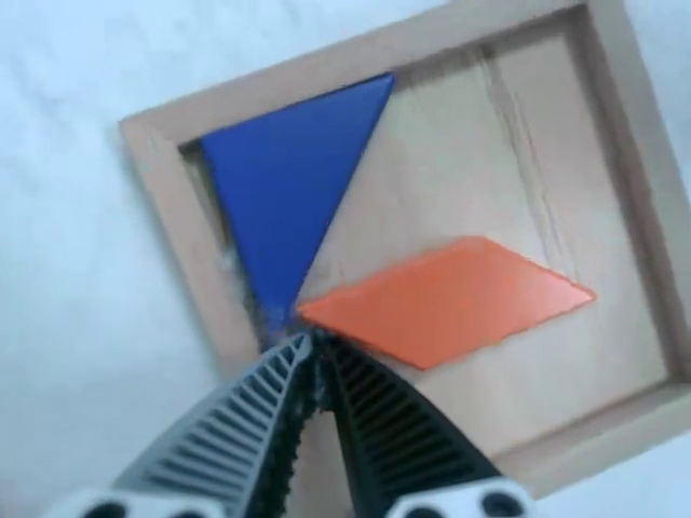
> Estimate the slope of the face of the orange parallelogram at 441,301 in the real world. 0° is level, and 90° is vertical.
2 degrees
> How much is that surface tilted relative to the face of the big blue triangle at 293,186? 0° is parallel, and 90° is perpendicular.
2 degrees
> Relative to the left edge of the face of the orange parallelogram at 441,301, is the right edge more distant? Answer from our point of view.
yes
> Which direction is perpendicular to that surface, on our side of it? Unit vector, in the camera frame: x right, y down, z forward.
x=0.08, y=0.02, z=-1.00
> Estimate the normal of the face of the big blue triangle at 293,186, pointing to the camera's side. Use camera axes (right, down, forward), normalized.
x=0.09, y=0.05, z=-0.99
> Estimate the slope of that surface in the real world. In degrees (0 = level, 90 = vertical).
0 degrees
